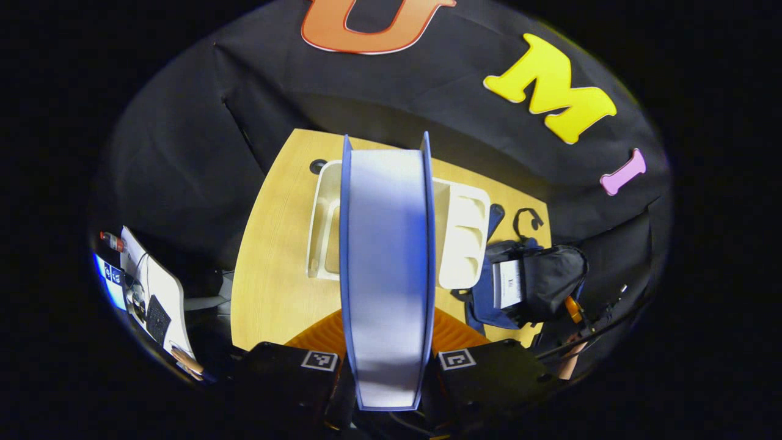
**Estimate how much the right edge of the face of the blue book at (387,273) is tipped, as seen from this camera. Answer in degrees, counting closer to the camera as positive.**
0

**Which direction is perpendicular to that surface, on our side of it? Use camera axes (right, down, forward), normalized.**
(0.02, -0.19, -0.98)

